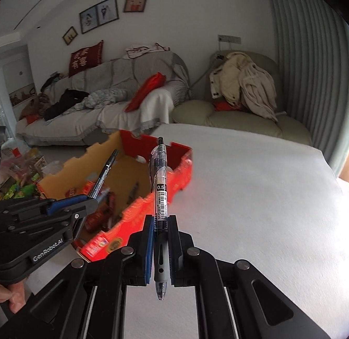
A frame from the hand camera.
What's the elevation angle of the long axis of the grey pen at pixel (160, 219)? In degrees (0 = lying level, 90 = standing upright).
19 degrees
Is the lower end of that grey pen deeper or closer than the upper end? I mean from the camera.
closer
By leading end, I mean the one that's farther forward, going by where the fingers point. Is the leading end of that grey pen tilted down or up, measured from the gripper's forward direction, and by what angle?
45 degrees up
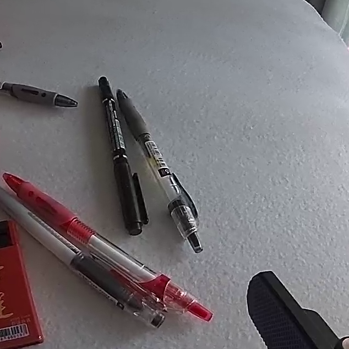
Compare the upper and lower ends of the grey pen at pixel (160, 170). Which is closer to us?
lower
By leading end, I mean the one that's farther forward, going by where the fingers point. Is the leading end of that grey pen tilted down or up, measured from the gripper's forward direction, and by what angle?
37 degrees up
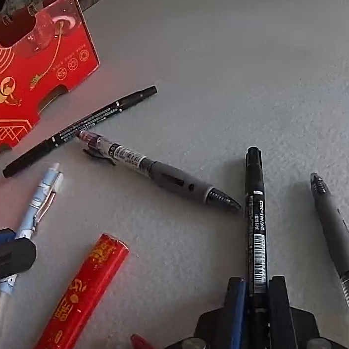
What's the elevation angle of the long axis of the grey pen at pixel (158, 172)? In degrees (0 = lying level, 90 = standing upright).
0 degrees
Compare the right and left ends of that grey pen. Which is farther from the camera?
left
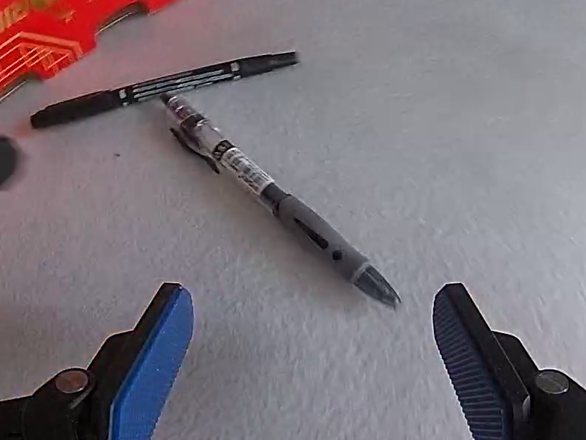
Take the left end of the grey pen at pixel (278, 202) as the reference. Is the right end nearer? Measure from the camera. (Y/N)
Y
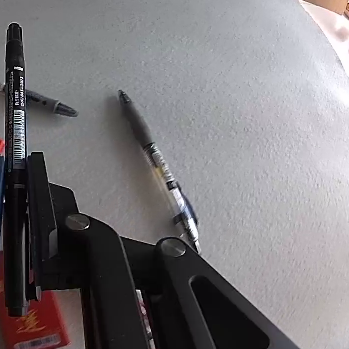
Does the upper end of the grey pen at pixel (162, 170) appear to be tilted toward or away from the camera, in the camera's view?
away
